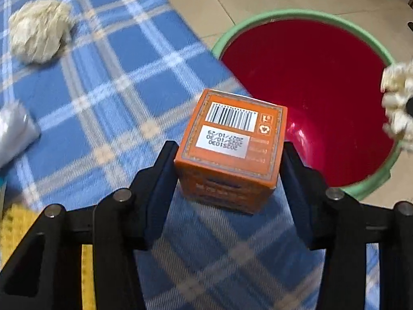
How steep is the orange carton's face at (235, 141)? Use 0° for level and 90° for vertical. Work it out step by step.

Normal (right, down, forward): (-0.02, -0.38, -0.93)
Up: (0.05, -0.33, -0.94)
Result: 5 deg

